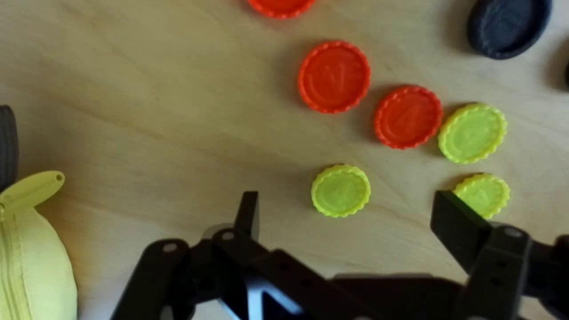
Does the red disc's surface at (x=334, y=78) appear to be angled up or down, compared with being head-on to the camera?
Down
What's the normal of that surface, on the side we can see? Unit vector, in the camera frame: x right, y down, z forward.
(0.06, 0.50, -0.86)
